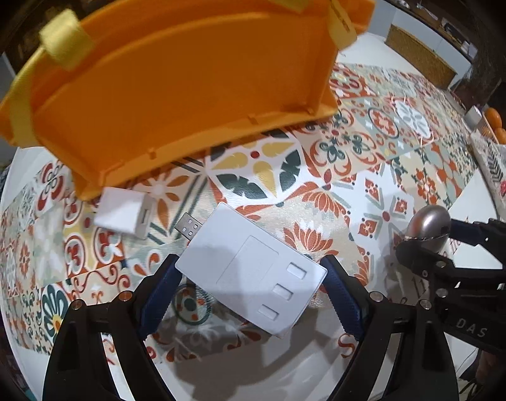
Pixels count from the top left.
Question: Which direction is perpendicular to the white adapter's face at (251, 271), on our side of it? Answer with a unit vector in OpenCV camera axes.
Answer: x=-0.02, y=-0.38, z=-0.93

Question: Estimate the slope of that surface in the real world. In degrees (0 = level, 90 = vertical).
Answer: 2°.

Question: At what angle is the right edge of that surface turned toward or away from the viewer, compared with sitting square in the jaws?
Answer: Toward the viewer by 2°.

